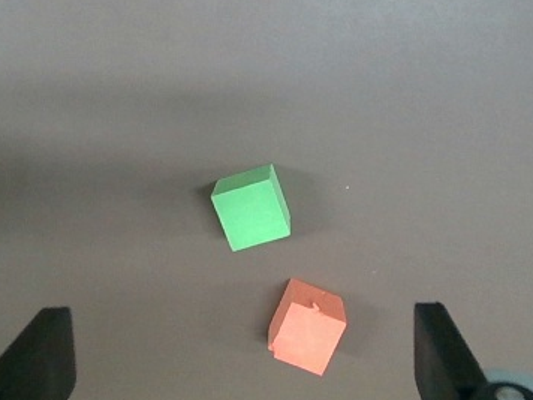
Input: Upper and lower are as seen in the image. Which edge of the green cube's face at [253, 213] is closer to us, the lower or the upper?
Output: Upper
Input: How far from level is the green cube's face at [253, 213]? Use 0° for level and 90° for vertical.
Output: 0 degrees
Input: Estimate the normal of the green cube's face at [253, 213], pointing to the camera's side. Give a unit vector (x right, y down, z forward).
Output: [-0.03, 0.29, -0.96]
